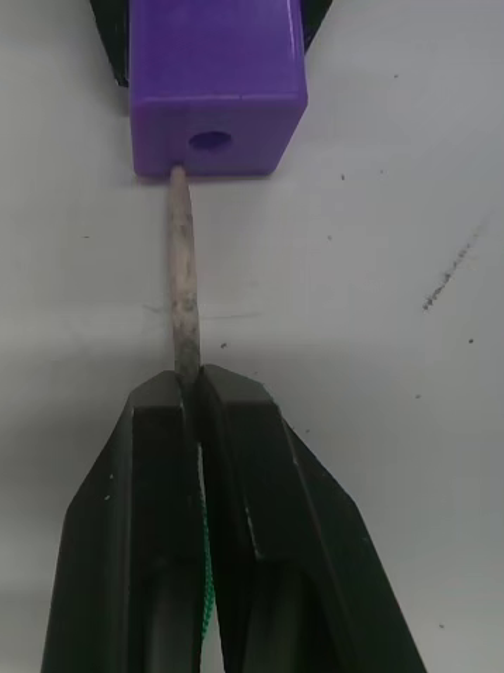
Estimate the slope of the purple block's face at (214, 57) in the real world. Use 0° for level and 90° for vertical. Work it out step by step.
Normal (right, down, forward): [0.14, -0.12, -0.98]
Up: [0.09, -0.19, -0.98]
Result: 5 degrees.
